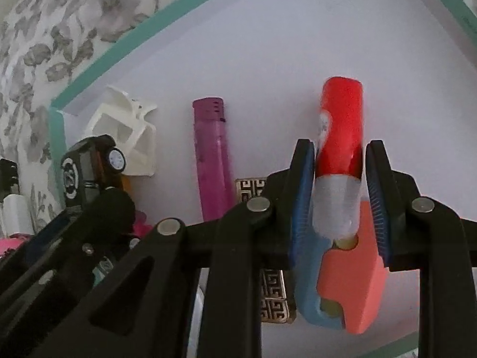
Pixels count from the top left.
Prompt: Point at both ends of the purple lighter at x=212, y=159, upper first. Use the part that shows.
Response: x=207, y=97 and x=220, y=220

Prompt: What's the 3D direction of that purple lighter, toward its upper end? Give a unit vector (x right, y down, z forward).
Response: (-0.11, -0.99, 0.07)

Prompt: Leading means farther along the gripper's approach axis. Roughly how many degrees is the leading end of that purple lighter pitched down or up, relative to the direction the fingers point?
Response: up by 52°

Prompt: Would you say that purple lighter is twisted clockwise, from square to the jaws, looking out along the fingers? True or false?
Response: false

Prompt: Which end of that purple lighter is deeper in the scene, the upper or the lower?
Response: upper

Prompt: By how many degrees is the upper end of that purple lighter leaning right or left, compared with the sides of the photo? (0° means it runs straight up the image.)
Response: left by 6°

